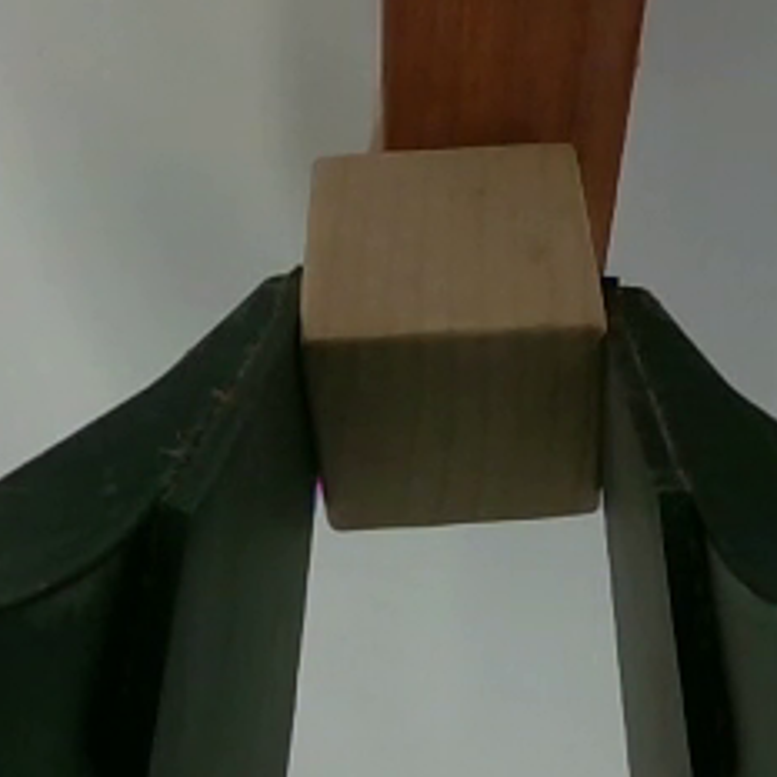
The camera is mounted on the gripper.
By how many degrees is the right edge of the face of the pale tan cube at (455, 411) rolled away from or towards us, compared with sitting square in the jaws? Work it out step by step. Normal (right, down, forward): x=0.00, y=0.66, z=-0.75
Line between the fingertips: x=1.00, y=0.00, z=-0.10
Result: Away by 4 deg.
